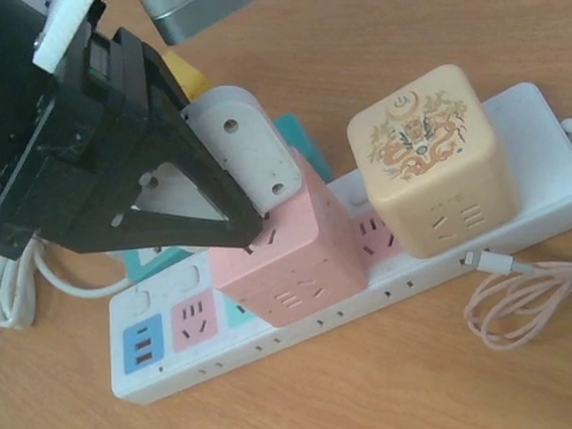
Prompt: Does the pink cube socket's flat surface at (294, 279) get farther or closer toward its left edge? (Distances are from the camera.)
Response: closer

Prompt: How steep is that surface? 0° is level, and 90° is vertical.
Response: 88°

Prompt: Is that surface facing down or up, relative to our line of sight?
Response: down

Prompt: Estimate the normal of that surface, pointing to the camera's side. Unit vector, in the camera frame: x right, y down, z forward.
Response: (0.17, 0.74, -0.65)

